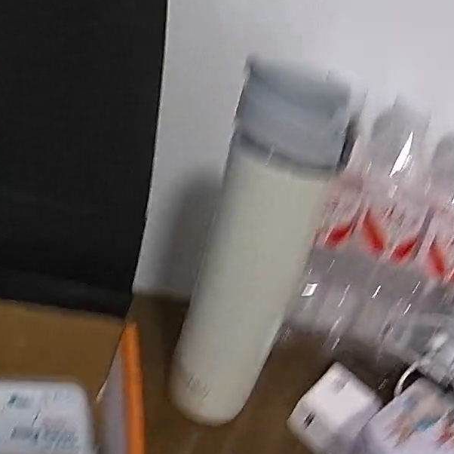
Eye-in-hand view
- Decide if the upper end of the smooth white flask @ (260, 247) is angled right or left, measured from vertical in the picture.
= Right
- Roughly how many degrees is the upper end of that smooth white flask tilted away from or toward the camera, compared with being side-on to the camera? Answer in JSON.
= {"direction": "toward", "degrees": 30}
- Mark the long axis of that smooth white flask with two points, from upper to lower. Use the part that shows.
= (301, 68) and (194, 421)
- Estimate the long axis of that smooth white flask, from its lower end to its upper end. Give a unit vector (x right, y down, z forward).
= (0.26, -0.86, -0.44)
